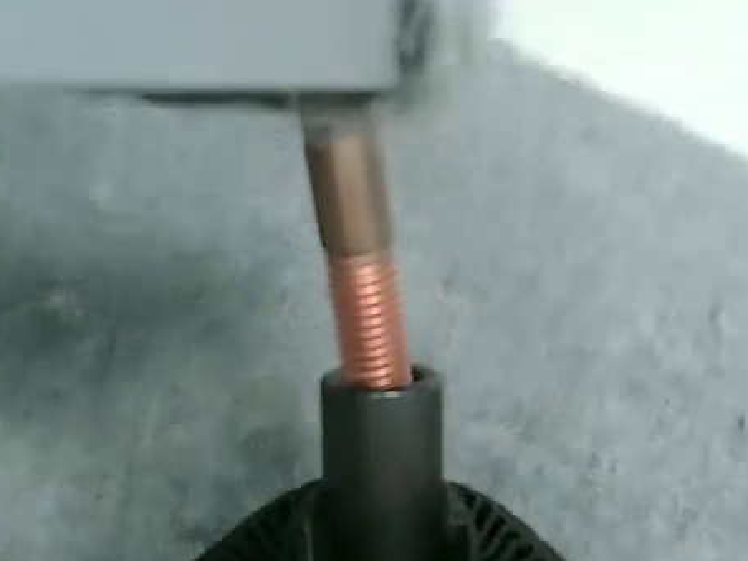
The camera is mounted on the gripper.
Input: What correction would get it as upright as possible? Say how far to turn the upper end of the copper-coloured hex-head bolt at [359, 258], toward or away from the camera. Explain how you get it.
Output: Ends: upper [337, 118]; lower [378, 390]
Axis, lower to upper (right, down, forward): (-0.14, -0.98, -0.17)
Up: (0.11, -0.77, -0.63)
Result: Turn it 29° toward the camera
